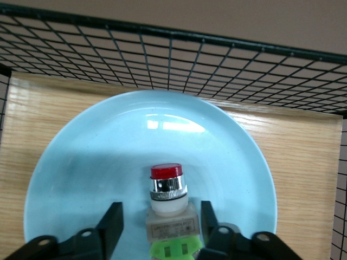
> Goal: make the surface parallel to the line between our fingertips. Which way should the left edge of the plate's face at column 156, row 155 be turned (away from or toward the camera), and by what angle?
turn it away from the camera by 6°
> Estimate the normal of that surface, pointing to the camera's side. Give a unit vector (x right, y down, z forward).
(0.09, -0.01, -1.00)
